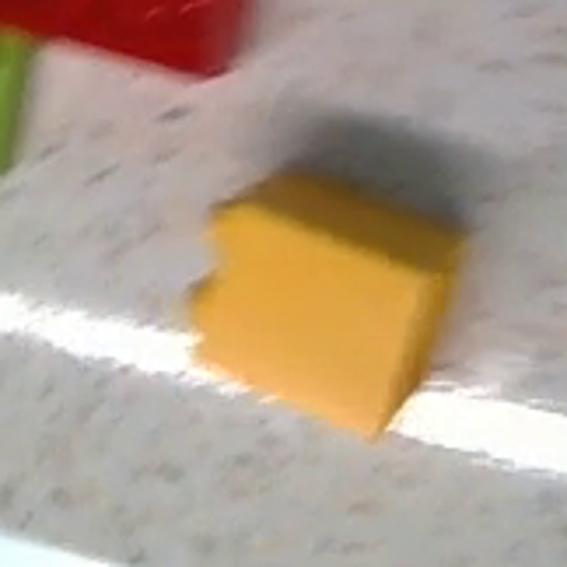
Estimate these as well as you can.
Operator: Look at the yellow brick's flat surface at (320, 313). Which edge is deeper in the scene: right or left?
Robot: left
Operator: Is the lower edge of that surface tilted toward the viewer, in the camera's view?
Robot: no
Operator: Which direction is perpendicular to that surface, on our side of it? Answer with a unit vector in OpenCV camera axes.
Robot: x=-0.34, y=0.25, z=-0.91
